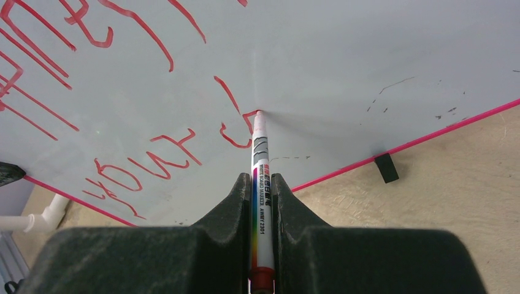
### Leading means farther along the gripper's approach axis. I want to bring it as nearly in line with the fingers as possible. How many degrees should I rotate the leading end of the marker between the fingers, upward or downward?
turn it 15 degrees upward

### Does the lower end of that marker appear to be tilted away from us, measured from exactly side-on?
no

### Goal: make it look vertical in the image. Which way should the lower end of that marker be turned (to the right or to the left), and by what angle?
turn it 1 degree to the left

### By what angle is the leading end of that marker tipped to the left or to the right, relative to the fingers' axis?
1 degree to the left

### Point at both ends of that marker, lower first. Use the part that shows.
(262, 293) and (259, 110)

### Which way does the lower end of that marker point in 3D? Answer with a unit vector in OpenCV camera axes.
[0.01, 0.51, -0.86]

